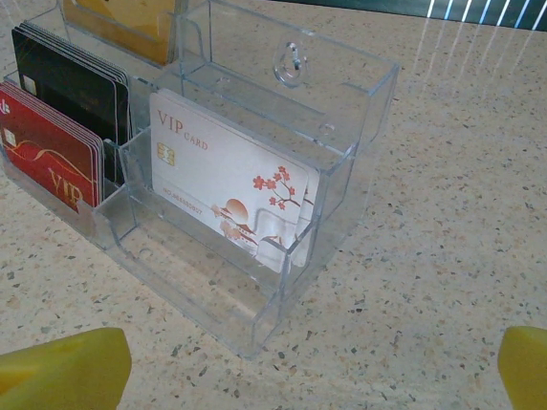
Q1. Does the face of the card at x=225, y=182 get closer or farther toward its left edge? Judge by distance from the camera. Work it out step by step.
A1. Normal (right, down, forward): (-0.57, 0.36, -0.74)
Result: Farther.

